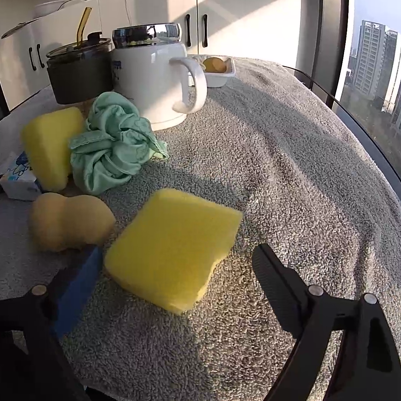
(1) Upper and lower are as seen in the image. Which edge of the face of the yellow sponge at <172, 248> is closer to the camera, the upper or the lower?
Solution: lower
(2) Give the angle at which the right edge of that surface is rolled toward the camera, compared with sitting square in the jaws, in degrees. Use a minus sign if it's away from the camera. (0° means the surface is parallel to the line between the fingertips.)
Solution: 3
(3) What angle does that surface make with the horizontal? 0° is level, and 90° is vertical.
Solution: 2°
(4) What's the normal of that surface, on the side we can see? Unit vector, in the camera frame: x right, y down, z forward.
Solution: x=0.04, y=-0.64, z=-0.76
